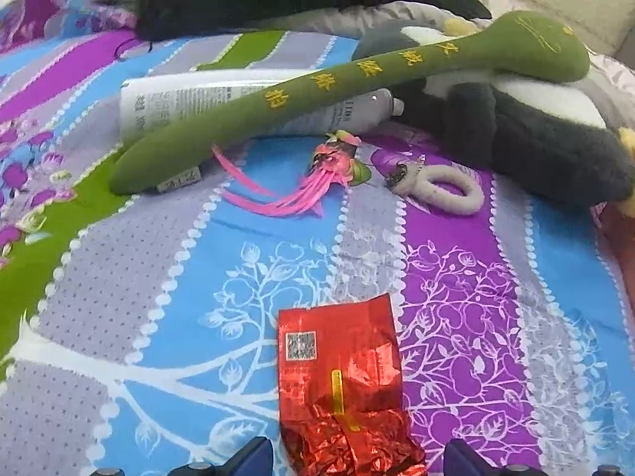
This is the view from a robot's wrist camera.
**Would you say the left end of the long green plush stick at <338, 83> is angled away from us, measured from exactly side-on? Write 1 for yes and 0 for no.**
0

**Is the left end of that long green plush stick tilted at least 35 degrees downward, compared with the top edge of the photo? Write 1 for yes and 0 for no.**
0

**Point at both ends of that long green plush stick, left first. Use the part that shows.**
<109, 187> and <585, 40>

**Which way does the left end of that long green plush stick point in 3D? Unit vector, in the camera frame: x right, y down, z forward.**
(-0.88, 0.43, -0.21)

